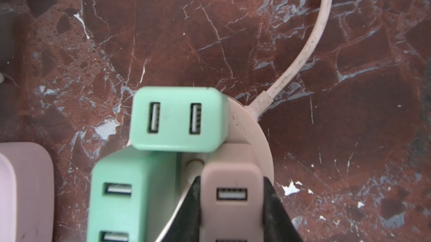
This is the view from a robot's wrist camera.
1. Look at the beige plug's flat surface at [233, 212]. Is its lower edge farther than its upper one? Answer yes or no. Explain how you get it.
Normal (right, down, forward): [-0.06, 0.12, -0.99]
Result: yes
